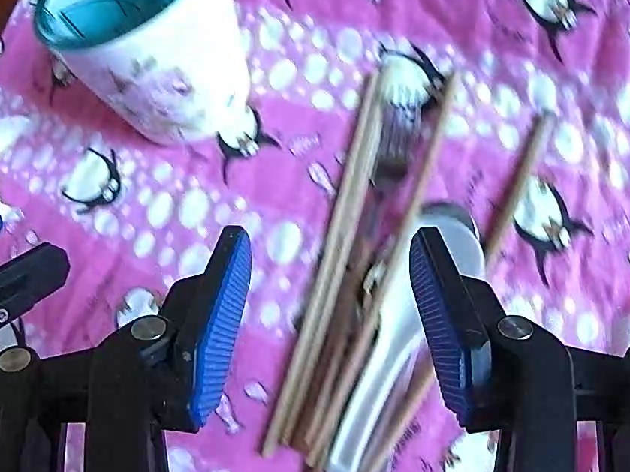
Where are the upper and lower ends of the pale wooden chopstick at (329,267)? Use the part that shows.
(383,71) and (269,458)
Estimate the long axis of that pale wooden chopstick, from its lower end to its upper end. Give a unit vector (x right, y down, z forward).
(0.28, -0.91, 0.30)
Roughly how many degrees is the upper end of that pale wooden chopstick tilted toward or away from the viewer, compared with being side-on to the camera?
Away by 17°
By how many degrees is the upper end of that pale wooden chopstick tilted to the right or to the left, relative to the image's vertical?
Right by 16°
